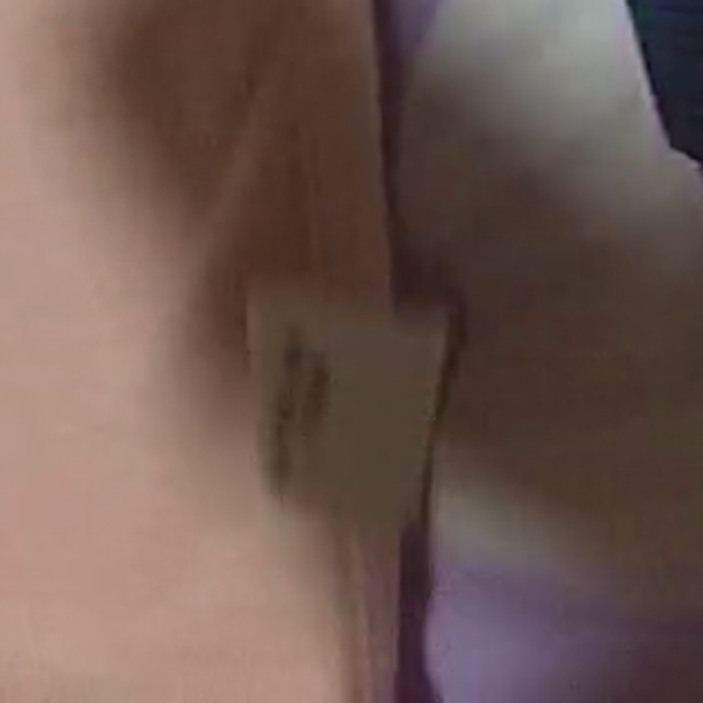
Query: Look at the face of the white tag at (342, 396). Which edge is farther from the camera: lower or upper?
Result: Lower.
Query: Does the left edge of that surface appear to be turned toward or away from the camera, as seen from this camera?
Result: Away.
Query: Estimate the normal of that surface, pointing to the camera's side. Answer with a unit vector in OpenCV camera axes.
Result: (-0.40, 0.28, -0.87)
